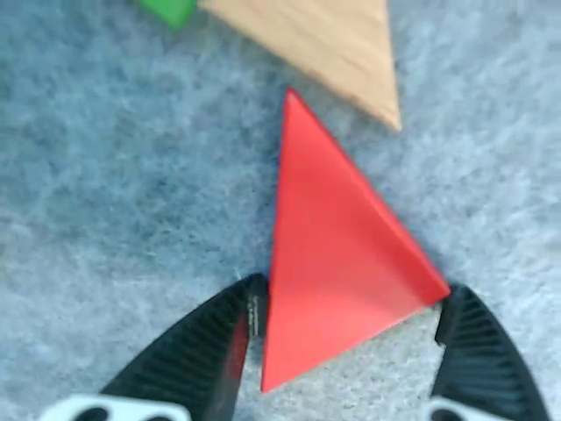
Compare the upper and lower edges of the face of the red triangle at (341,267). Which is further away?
Lower
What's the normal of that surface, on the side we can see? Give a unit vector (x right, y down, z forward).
[-0.07, 0.45, -0.89]
